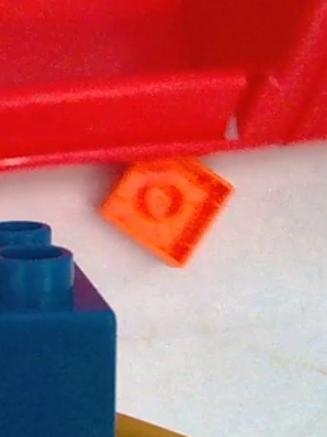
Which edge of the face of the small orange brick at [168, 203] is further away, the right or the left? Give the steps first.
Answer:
Normal (right, down, forward): x=0.37, y=-0.05, z=-0.93
Result: right
